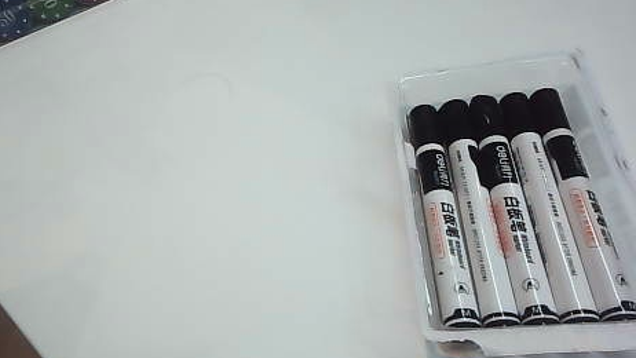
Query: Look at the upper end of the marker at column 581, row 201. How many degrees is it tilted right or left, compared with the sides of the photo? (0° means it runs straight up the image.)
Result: left by 19°
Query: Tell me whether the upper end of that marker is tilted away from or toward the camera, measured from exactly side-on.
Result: away from the camera
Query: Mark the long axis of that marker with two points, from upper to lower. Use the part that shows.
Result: column 541, row 89 and column 622, row 320
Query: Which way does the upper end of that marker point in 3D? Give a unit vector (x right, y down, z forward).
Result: (-0.02, -0.77, 0.64)
